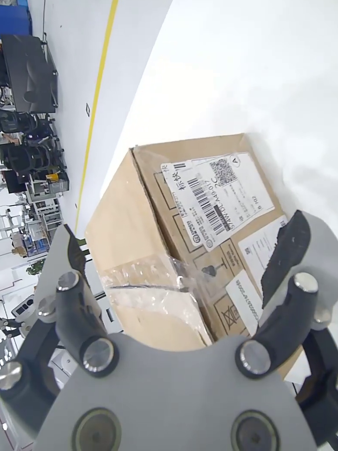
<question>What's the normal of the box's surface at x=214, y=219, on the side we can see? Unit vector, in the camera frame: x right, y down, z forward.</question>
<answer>x=0.40, y=-0.23, z=-0.89</answer>
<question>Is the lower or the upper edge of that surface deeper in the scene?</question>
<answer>upper</answer>
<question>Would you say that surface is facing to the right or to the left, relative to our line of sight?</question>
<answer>right</answer>
